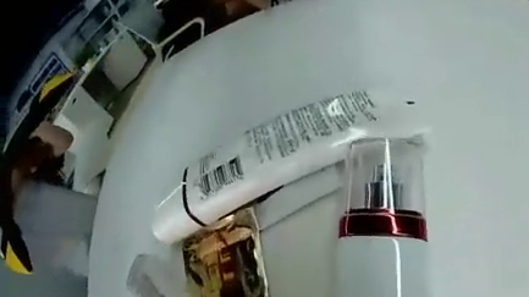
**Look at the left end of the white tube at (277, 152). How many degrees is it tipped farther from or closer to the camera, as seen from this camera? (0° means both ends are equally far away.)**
2° farther

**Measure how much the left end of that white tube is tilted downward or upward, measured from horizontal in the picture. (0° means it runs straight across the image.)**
27° down

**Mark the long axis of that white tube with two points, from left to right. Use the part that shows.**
(153, 231) and (415, 99)

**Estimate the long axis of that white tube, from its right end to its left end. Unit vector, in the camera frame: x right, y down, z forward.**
[-0.90, 0.43, 0.07]

